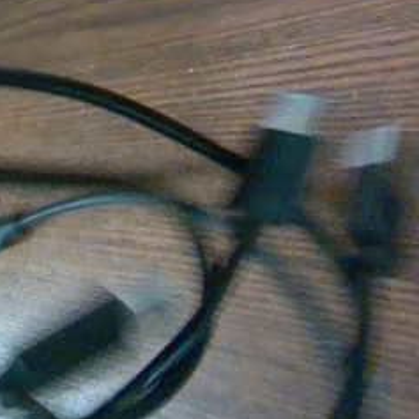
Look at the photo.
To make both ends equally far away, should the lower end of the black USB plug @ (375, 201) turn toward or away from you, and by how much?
Turn it away from me by 5 degrees
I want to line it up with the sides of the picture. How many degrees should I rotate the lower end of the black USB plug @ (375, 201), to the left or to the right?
Turn it to the left by 4 degrees
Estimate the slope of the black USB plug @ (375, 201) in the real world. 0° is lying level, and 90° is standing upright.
0 degrees
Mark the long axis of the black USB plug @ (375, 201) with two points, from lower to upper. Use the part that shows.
(380, 274) and (370, 127)
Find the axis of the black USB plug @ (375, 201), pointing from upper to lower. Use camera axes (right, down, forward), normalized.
[0.03, 1.00, -0.09]
